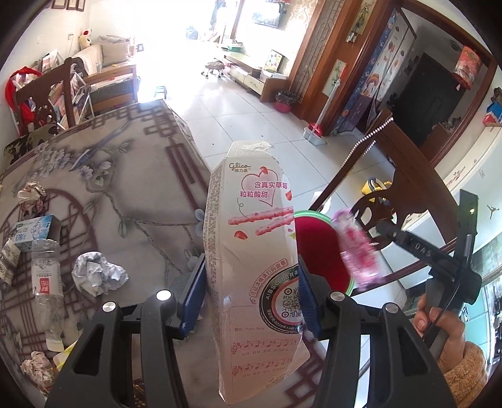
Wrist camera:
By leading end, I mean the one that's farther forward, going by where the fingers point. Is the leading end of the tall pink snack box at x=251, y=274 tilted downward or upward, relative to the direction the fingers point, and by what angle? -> 64 degrees up
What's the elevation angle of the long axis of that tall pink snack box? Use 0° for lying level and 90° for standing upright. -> 21 degrees
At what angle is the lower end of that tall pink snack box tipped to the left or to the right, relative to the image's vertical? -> 2 degrees right
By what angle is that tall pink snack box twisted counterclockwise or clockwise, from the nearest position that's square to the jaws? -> 3 degrees CCW
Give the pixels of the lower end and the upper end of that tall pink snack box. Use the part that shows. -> x=256, y=404 and x=246, y=140
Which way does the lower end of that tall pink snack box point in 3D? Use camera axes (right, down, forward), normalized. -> (0.04, 0.97, -0.23)
